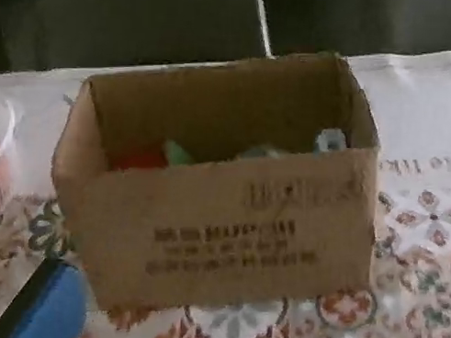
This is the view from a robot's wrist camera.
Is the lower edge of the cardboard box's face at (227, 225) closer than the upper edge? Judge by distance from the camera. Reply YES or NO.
NO
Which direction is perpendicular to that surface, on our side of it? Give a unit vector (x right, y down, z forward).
[-0.04, 0.63, -0.78]
